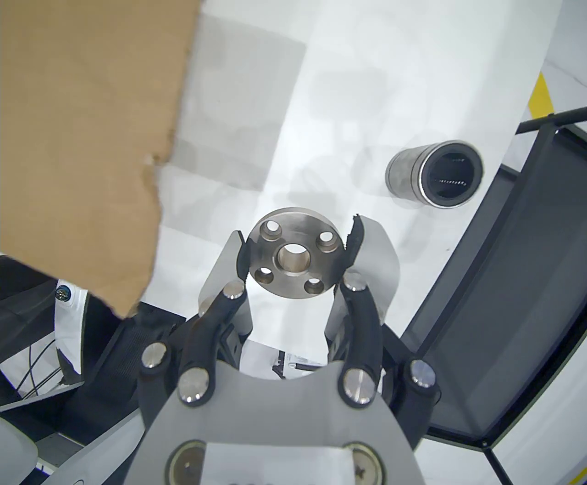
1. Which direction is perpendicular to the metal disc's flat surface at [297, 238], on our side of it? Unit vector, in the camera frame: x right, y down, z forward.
(-0.08, 0.34, -0.94)
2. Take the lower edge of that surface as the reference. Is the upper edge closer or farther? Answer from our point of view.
Closer.
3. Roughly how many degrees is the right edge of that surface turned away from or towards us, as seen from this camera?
4° towards us.
